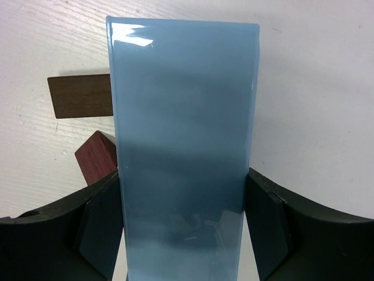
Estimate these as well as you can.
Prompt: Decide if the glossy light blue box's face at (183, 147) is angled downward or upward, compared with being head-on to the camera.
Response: Downward

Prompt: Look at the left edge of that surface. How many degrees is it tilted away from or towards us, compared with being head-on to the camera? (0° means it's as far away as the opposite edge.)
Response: Towards us by 3°

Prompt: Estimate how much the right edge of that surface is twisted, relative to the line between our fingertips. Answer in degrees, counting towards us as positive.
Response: -4

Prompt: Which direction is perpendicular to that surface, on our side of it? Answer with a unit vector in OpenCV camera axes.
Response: (0.06, 0.29, -0.95)

